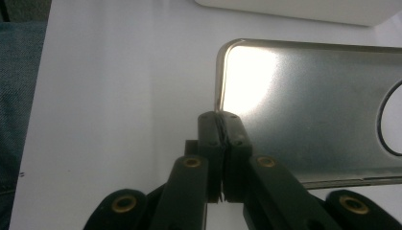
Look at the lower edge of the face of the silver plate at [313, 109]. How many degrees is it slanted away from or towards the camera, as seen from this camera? 12 degrees away.
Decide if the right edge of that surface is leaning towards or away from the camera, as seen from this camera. Away.
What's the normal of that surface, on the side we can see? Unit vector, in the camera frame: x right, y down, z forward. x=0.07, y=0.20, z=-0.98
